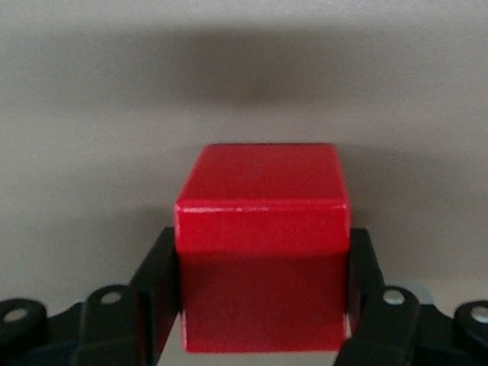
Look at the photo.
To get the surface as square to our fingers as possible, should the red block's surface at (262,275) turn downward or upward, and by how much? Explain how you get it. Normal (right, down, forward): x=-0.08, y=0.38, z=-0.92
Fingers: x=0.10, y=-0.31, z=0.95
Result: Turn it up by 4°
